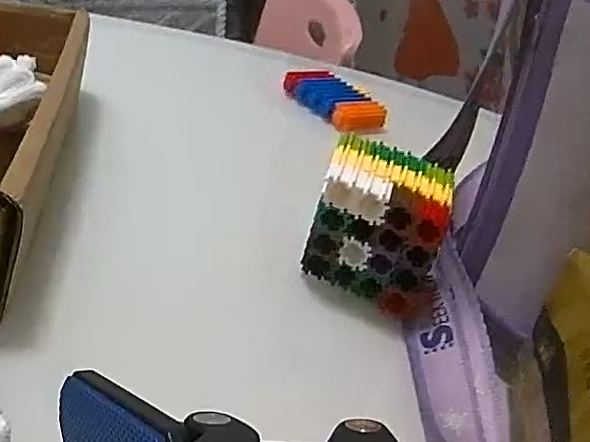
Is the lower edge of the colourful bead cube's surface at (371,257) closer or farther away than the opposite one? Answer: farther away
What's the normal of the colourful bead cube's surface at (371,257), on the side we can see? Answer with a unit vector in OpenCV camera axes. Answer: x=-0.29, y=0.60, z=-0.75
